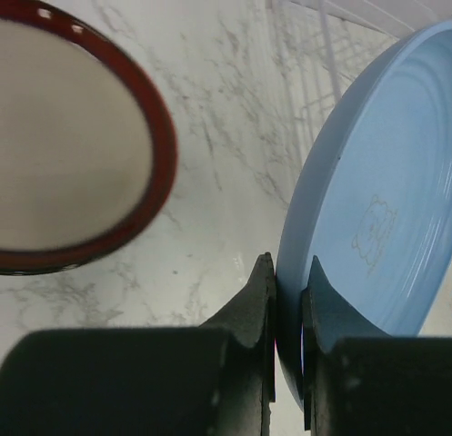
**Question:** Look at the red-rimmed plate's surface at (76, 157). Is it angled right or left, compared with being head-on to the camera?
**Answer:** Right.

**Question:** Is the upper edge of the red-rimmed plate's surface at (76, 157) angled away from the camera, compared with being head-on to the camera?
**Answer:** Yes.

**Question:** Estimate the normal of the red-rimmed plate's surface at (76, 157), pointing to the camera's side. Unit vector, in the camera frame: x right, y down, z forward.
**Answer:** [0.48, -0.18, -0.86]

